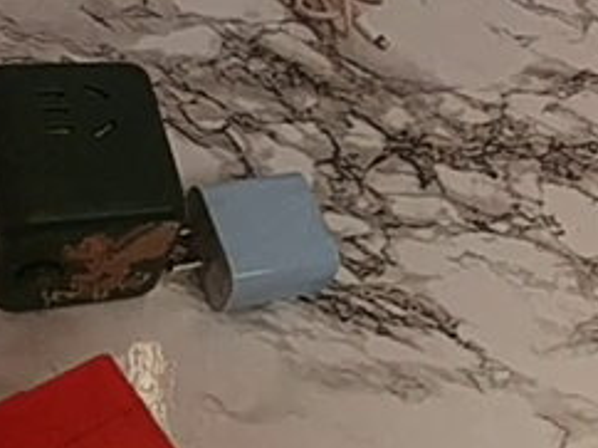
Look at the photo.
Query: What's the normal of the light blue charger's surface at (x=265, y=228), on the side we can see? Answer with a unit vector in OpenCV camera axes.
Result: [0.36, -0.50, -0.79]
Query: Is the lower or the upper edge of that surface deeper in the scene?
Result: Upper.
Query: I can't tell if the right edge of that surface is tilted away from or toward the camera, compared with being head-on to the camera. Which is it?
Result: Away.
